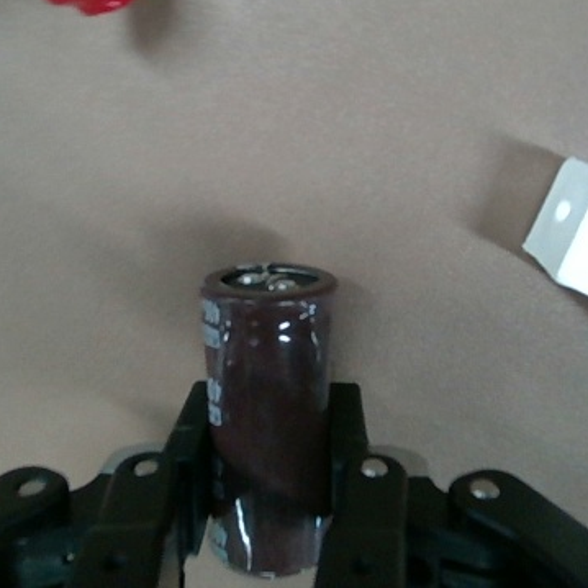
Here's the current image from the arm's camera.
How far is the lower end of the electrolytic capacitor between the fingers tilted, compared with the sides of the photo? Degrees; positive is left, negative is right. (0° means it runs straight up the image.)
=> -1
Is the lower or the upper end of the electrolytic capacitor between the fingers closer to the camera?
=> The upper end
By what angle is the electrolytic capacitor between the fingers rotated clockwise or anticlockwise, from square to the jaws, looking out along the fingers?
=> 0°
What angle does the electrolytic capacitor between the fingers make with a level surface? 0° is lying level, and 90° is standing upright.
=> 4°
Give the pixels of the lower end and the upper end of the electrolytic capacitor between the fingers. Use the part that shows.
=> [274, 576] and [267, 263]
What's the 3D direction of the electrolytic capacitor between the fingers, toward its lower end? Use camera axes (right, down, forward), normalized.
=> [0.02, 0.97, 0.24]
